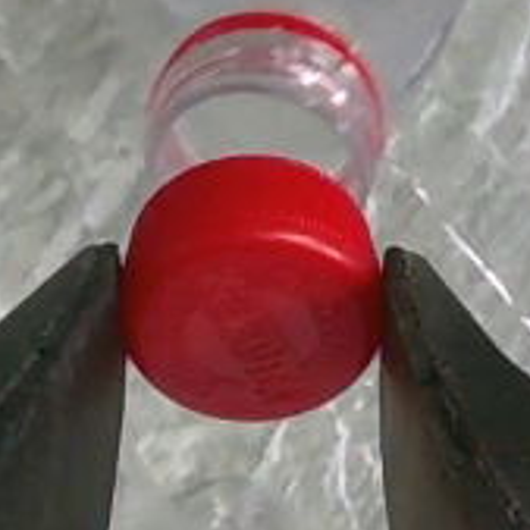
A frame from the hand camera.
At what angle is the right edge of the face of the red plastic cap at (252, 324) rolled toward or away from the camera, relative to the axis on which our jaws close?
away by 6°

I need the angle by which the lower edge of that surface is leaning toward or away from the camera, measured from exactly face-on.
away by 42°

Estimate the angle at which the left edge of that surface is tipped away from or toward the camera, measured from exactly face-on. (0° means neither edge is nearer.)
toward by 5°

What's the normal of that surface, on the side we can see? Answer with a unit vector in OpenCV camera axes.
x=0.07, y=0.63, z=-0.78

